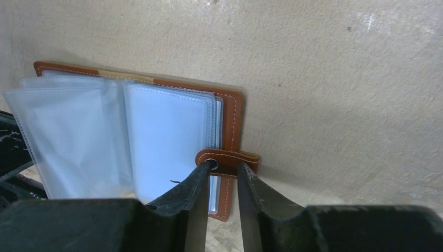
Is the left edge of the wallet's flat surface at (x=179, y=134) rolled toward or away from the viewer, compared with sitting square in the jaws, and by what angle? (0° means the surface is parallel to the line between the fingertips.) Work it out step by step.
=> Normal (right, down, forward): (-0.24, 0.35, -0.90)
Line between the fingertips: (1.00, 0.00, -0.02)
Result: 13° away.
